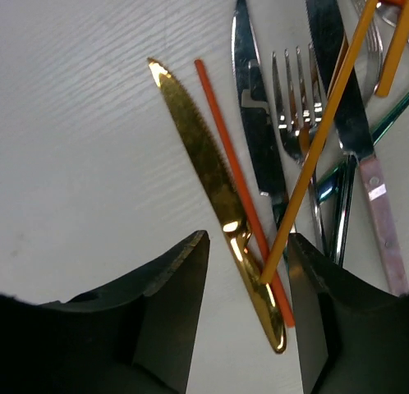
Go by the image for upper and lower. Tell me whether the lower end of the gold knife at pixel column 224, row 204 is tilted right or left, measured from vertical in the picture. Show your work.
Ends: lower column 283, row 351; upper column 163, row 53
Result: right
